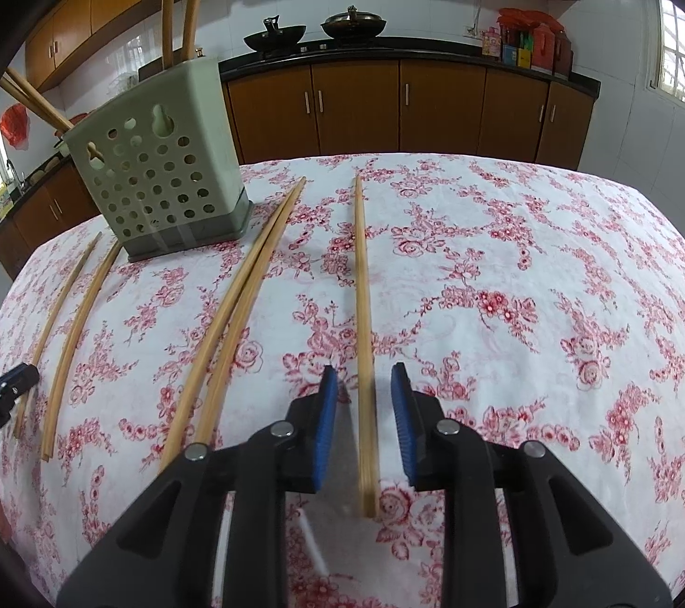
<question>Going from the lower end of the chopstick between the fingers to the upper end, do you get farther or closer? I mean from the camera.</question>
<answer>Farther.</answer>
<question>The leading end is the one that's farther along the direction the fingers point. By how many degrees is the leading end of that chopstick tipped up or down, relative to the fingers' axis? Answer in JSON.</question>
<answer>{"direction": "up", "degrees": 35}</answer>
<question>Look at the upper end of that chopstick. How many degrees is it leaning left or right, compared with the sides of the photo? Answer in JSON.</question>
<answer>{"direction": "left", "degrees": 2}</answer>
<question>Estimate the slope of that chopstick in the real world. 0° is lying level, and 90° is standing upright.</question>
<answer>0 degrees.</answer>
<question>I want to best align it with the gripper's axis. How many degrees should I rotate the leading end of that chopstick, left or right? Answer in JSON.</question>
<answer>{"turn": "right", "degrees": 2}</answer>
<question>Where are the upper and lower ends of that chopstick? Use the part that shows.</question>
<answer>(357,174) and (371,517)</answer>
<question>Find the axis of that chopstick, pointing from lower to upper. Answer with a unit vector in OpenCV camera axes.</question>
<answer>(0.02, -0.77, 0.64)</answer>
